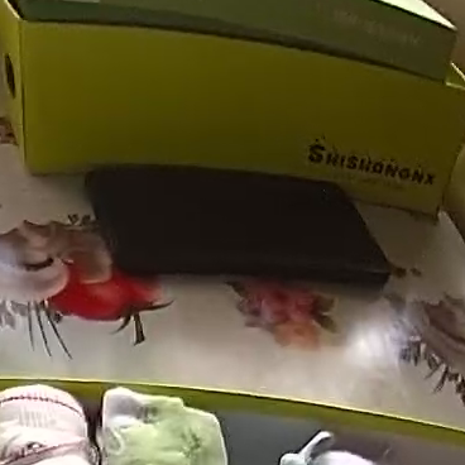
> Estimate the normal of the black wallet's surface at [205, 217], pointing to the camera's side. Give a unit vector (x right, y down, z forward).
(0.23, -0.75, -0.62)
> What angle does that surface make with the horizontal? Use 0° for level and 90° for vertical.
1°
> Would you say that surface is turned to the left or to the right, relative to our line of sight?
Right
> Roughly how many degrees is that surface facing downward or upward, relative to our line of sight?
Up by 51°
